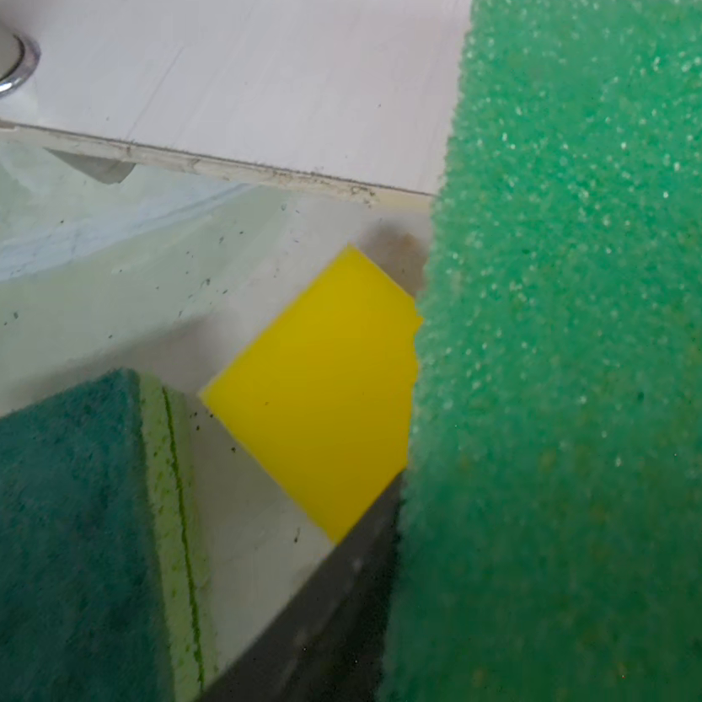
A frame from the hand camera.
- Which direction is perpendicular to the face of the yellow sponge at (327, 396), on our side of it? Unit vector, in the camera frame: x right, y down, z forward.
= x=-0.32, y=-0.24, z=-0.92
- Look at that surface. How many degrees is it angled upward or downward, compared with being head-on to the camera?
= up by 11 deg
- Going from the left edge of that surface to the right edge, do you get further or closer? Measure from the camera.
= closer
